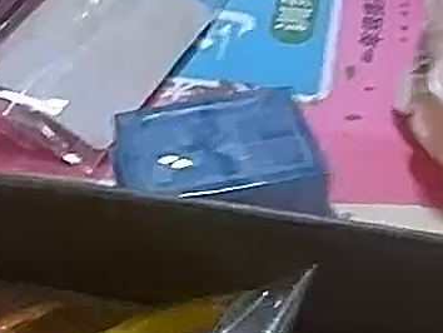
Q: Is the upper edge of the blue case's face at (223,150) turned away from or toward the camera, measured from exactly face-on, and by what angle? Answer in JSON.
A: {"direction": "away", "degrees": 45}
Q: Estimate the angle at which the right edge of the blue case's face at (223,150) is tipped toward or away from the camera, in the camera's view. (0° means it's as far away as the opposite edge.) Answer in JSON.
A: {"direction": "toward", "degrees": 1}
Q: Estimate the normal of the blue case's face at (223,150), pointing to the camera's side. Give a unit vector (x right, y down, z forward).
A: [-0.01, -0.69, -0.73]
